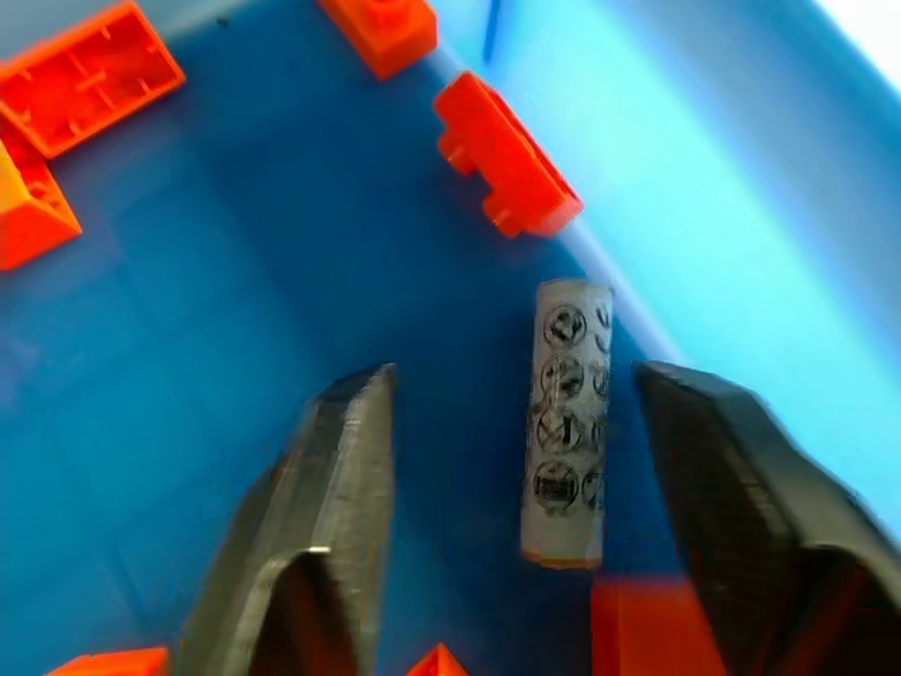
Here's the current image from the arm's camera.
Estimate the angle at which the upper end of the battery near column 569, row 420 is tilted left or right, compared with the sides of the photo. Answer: 2° right
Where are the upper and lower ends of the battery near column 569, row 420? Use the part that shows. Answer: column 573, row 279 and column 563, row 568
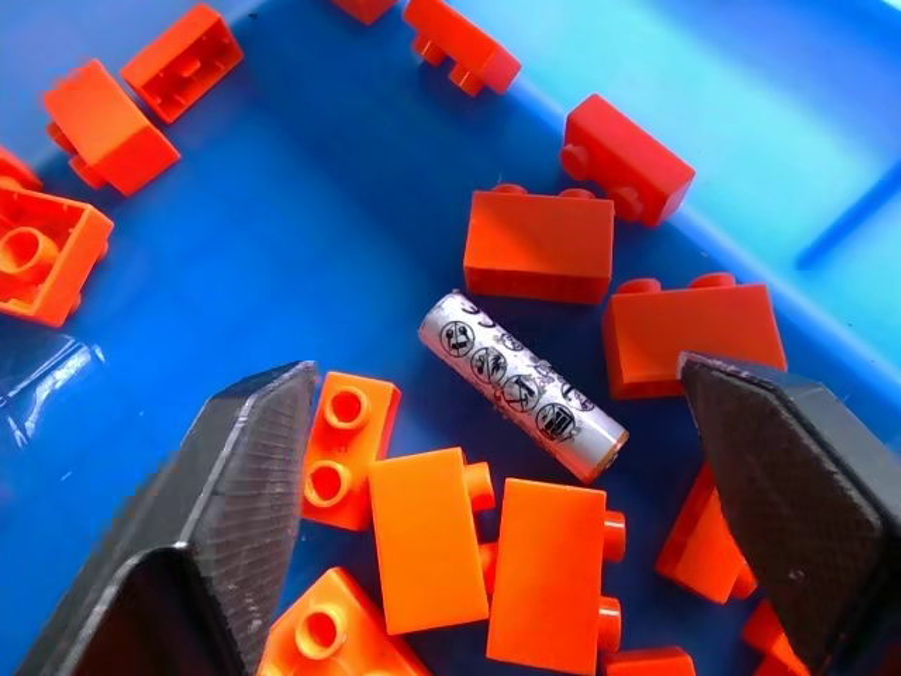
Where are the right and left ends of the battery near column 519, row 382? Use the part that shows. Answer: column 611, row 461 and column 433, row 308
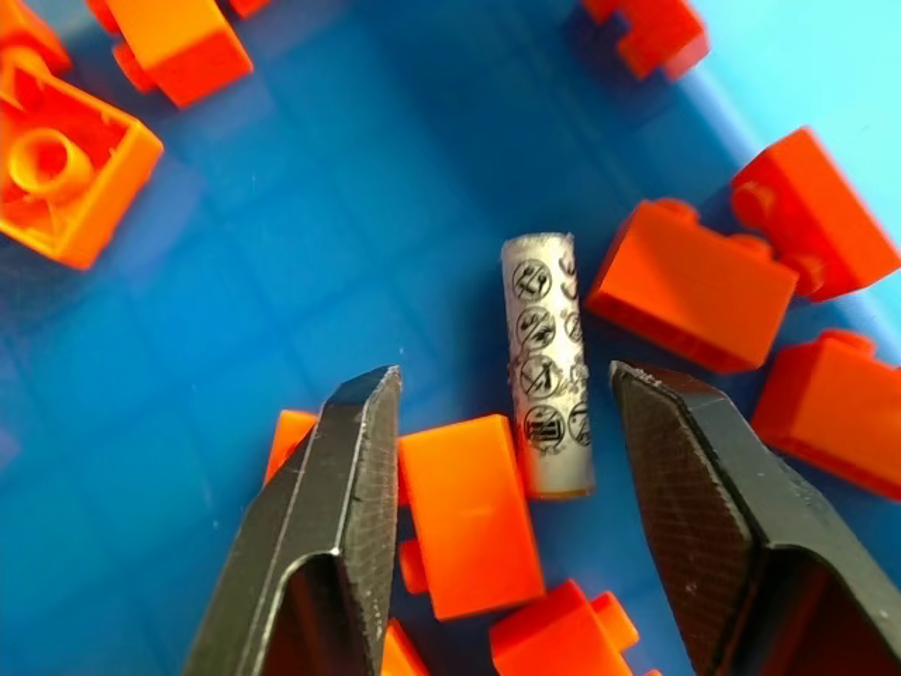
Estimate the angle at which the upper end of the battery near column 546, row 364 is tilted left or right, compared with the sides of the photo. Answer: 7° left
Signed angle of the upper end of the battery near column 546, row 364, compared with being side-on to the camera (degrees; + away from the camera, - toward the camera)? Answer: 5
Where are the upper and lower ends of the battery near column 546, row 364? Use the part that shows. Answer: column 531, row 234 and column 562, row 498
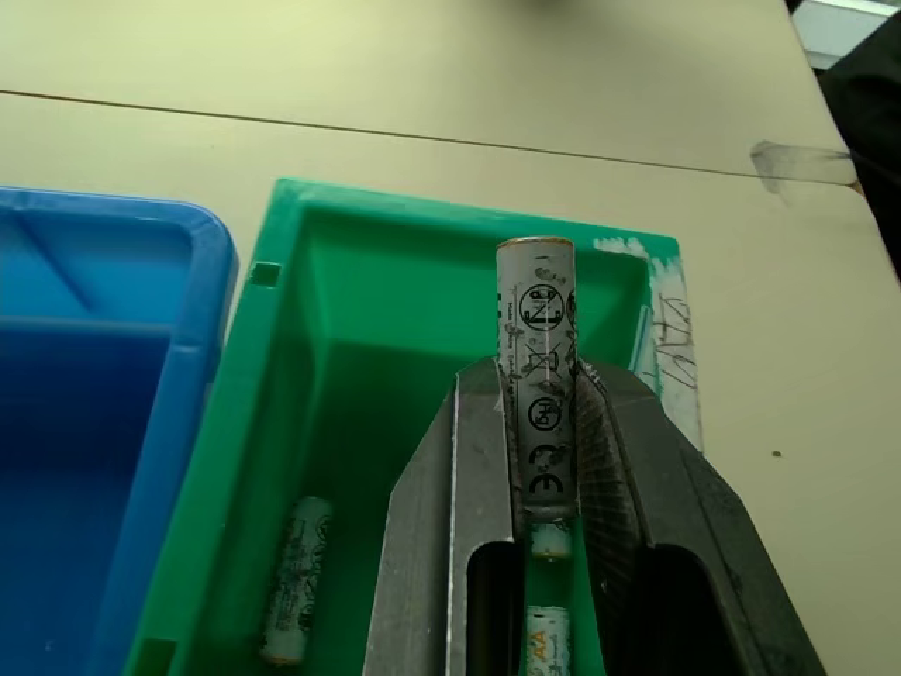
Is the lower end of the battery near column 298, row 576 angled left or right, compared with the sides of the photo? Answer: left
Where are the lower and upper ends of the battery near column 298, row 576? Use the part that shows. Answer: column 280, row 665 and column 314, row 497
